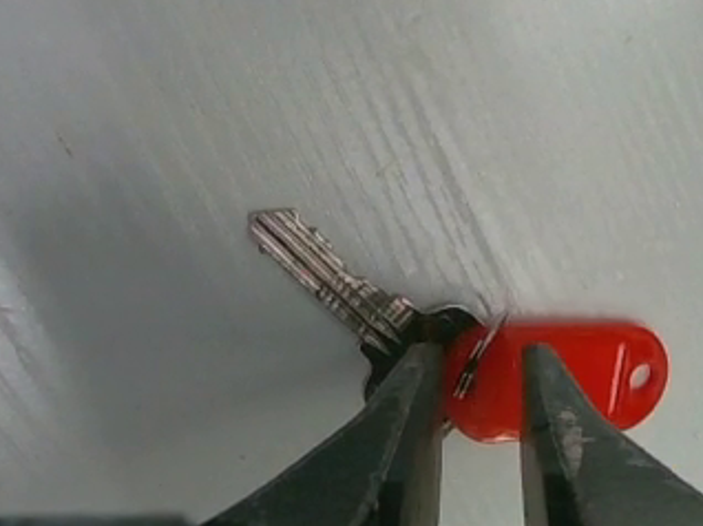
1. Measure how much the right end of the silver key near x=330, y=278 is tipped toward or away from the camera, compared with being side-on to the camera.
away by 17 deg
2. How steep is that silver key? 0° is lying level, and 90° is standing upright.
1 deg
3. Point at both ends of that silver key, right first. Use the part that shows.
x=403, y=343 and x=254, y=211
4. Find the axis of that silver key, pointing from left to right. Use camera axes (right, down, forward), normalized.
[0.70, 0.64, 0.30]
